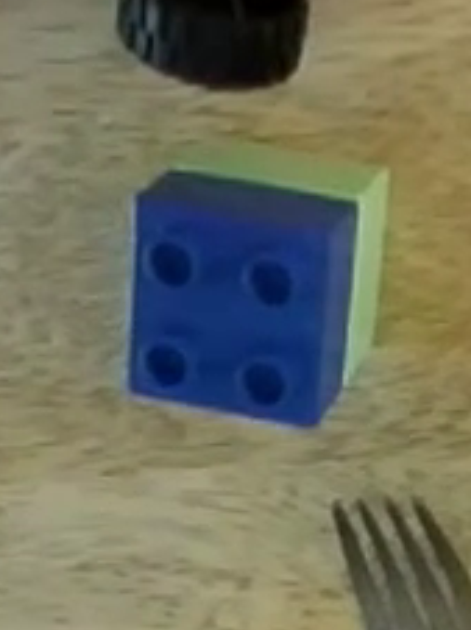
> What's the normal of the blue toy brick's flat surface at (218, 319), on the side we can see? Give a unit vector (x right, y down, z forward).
[-0.32, 0.34, -0.89]
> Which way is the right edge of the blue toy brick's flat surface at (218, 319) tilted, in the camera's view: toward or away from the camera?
Toward the camera.
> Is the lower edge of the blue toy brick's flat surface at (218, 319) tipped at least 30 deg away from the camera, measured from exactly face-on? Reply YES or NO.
NO
